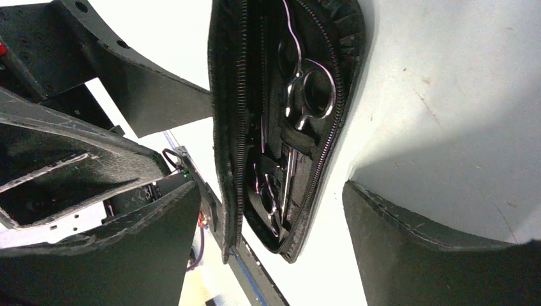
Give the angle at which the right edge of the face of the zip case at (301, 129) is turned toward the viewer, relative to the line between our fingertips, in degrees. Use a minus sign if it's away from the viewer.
47
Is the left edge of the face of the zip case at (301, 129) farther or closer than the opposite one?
Farther
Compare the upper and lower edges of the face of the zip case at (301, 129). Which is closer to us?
Upper
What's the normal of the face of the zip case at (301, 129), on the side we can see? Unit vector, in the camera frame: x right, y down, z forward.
x=-0.73, y=0.38, z=-0.56
